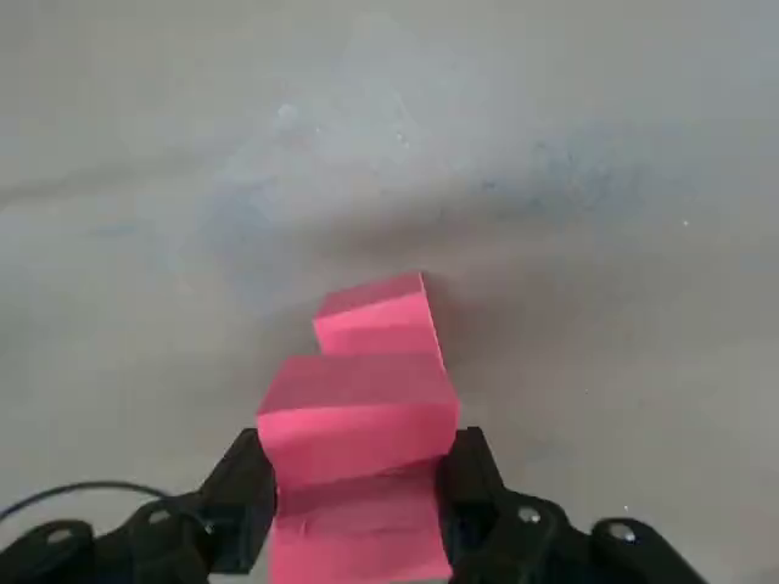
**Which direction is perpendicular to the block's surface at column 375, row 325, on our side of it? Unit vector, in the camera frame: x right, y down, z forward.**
[-0.05, 0.07, -1.00]

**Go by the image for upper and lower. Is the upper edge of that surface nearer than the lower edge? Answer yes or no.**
yes

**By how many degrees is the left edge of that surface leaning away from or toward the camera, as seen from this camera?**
4° away

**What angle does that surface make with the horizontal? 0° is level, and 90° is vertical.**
9°

